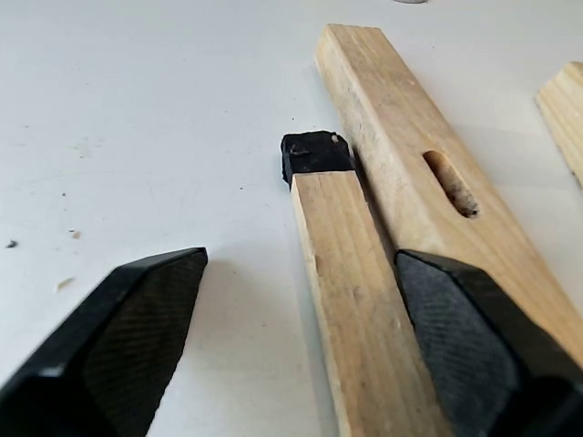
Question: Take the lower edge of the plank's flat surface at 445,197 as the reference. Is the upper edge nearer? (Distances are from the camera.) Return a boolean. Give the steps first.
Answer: Normal (right, down, forward): x=0.09, y=-0.53, z=-0.84
Result: false

